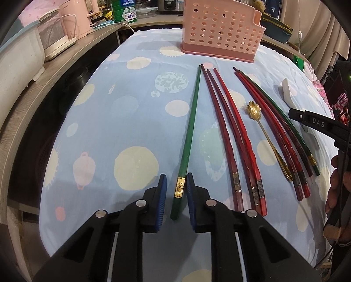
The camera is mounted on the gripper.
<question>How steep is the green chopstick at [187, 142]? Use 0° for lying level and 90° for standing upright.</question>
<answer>1°</answer>
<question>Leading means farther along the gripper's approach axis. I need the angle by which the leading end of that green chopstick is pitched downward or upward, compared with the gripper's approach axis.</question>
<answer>46° upward</answer>
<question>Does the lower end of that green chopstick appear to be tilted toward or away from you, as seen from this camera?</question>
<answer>toward me</answer>
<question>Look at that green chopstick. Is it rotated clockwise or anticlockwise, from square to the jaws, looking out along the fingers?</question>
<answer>clockwise</answer>
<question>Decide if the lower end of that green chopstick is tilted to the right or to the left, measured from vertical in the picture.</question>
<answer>to the left</answer>
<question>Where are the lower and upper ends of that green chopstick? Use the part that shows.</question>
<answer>[173, 219] and [199, 65]</answer>
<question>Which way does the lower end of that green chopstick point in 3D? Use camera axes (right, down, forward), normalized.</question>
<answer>[-0.19, 0.86, -0.48]</answer>
